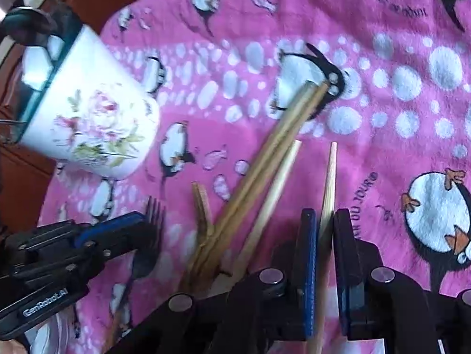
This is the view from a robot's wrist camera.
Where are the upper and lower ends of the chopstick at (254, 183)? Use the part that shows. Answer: (320, 78) and (192, 288)
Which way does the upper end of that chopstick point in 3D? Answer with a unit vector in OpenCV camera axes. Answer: x=0.53, y=-0.85, z=-0.03
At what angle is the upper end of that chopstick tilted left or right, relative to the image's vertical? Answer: 31 deg right
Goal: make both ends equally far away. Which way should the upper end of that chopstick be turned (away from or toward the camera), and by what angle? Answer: Turn it 1 deg away from the camera
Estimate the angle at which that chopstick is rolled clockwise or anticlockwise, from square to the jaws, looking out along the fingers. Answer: 34 deg clockwise
